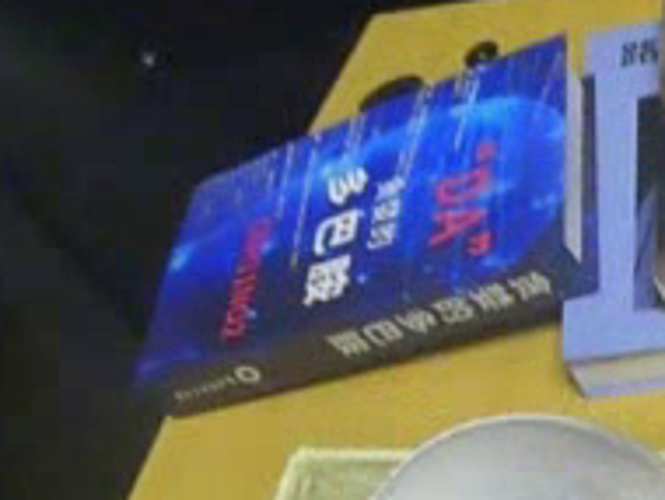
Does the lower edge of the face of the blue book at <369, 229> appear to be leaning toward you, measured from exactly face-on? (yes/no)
yes

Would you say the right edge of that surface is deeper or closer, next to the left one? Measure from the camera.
closer

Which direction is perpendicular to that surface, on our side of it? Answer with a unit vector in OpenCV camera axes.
x=-0.59, y=-0.58, z=-0.56

